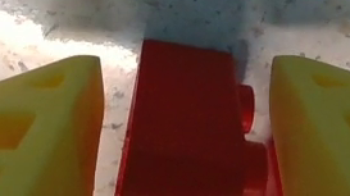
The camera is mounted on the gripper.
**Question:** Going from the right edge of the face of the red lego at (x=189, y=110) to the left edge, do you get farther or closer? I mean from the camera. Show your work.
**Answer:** Normal (right, down, forward): [0.11, -0.77, -0.63]
Result: Closer

